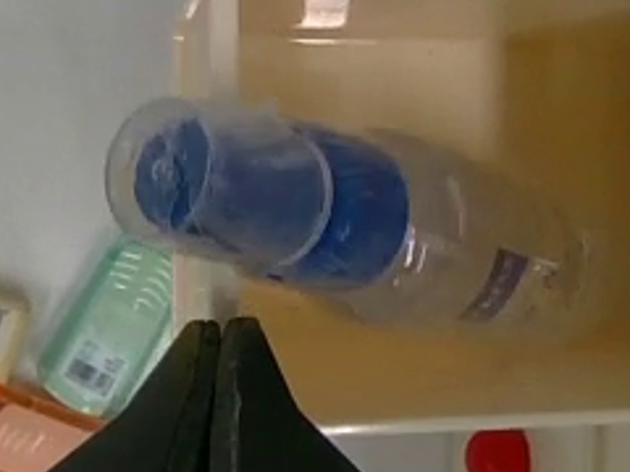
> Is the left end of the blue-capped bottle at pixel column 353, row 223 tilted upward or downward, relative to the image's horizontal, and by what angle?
17 deg up
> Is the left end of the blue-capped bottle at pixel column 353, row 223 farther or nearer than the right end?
nearer
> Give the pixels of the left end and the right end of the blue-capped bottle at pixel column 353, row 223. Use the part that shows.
column 110, row 149 and column 606, row 301
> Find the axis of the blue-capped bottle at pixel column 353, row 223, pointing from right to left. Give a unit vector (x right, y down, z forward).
x=-0.58, y=-0.16, z=-0.80
